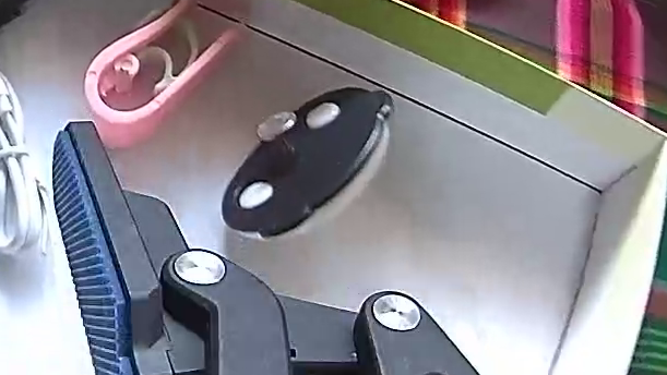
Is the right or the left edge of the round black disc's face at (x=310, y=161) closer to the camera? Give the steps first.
Normal (right, down, forward): [-0.46, -0.67, -0.59]
Result: Right
